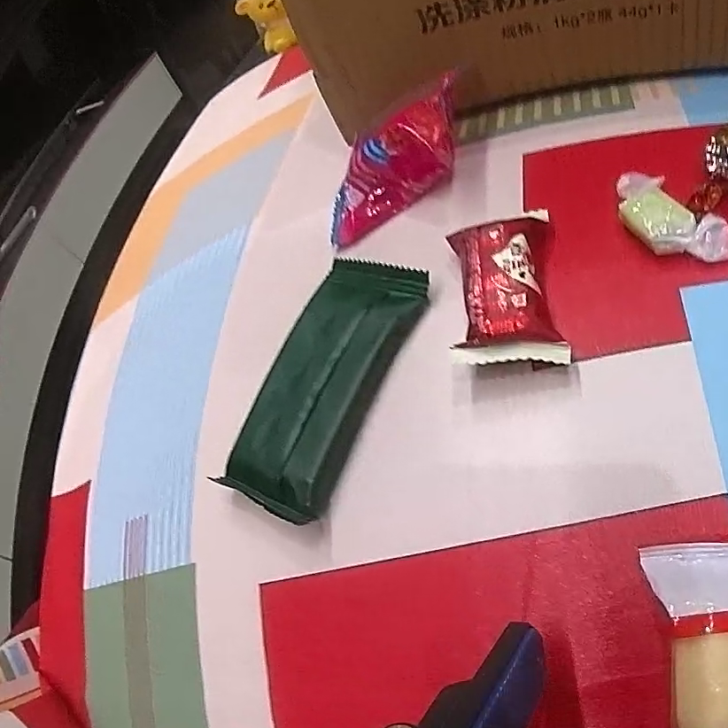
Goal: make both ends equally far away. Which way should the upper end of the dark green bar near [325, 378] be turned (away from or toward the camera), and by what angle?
turn it 15° toward the camera
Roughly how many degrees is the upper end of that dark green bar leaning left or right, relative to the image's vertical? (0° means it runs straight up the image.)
28° right
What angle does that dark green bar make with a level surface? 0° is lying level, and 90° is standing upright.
3°
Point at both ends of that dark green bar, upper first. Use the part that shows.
[401, 254] and [264, 510]
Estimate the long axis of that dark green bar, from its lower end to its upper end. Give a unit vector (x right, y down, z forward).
x=0.47, y=-0.83, z=0.29
